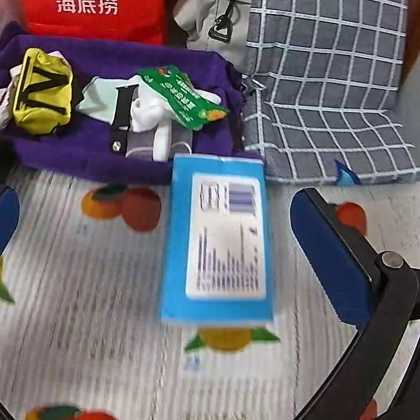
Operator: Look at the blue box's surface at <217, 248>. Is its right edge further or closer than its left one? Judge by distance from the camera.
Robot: further
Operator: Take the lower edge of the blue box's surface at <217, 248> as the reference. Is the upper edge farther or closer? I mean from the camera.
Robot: farther
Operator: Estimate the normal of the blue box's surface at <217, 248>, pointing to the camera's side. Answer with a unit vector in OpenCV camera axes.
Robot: (0.17, -0.44, -0.88)
